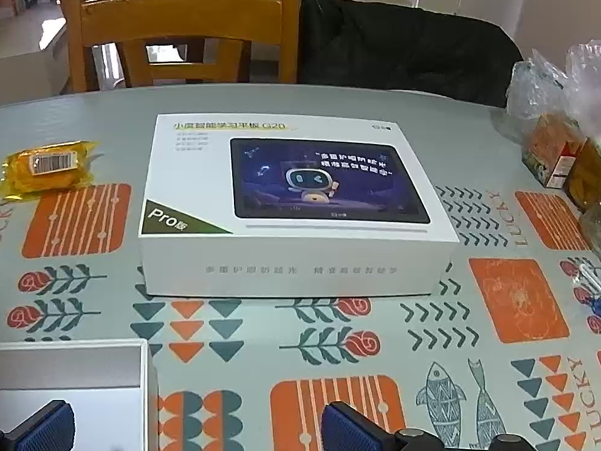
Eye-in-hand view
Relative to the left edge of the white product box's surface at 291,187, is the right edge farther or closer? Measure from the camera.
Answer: farther
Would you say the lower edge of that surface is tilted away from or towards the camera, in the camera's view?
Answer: towards the camera
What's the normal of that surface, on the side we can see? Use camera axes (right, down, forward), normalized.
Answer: [0.14, -0.72, -0.68]
